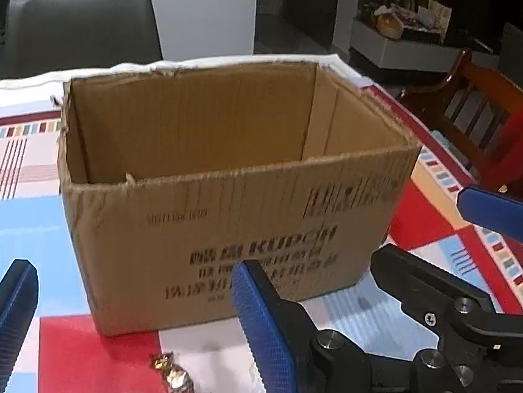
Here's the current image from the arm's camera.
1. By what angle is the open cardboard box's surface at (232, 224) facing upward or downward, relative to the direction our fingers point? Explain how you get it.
Normal (right, down, forward): x=0.36, y=0.65, z=-0.67
Fingers: x=-0.33, y=-0.33, z=0.89
Result: Downward by 21°.
